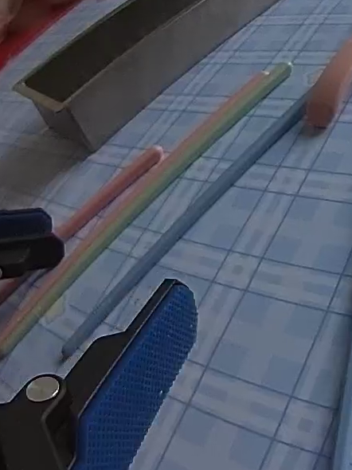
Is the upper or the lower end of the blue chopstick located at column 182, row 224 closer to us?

The lower end.

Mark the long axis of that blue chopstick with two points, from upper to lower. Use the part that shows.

column 311, row 96 and column 61, row 357

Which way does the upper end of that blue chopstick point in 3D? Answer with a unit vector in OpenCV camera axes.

(0.69, -0.70, 0.17)

